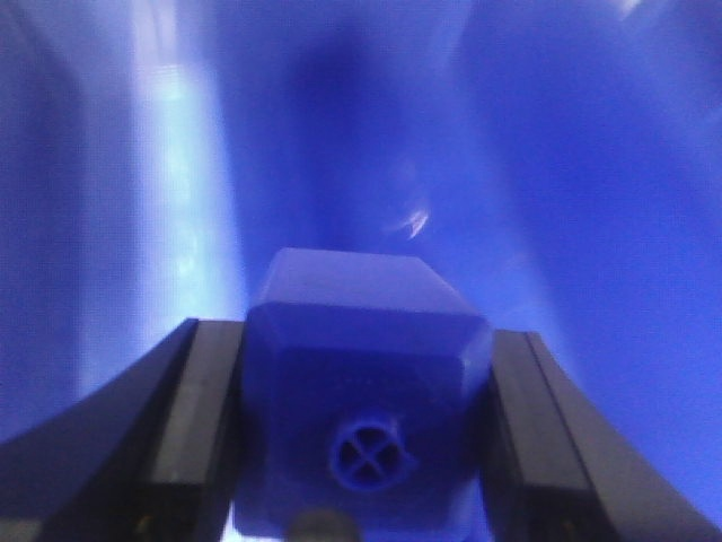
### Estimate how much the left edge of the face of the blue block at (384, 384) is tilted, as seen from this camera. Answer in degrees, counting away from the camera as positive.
-5

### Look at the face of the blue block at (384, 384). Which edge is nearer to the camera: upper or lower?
Upper.

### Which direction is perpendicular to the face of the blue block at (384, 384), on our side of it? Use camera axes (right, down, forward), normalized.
[0.04, 0.32, -0.95]

